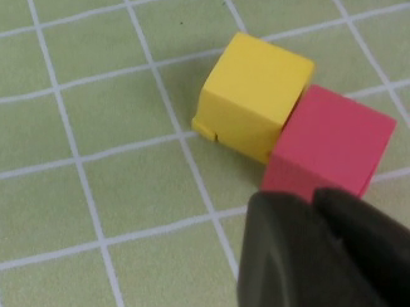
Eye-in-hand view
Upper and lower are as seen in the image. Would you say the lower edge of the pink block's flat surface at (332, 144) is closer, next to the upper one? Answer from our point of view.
yes

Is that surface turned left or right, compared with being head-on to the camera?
right

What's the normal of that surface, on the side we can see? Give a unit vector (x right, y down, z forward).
[0.09, -0.45, -0.89]

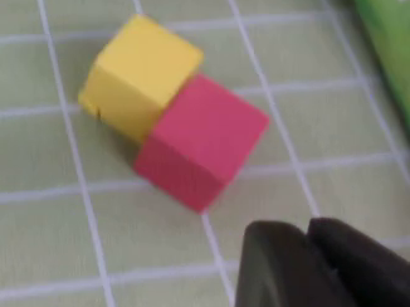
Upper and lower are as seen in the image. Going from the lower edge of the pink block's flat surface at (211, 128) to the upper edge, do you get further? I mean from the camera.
yes

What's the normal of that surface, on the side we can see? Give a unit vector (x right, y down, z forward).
[0.30, -0.44, -0.85]

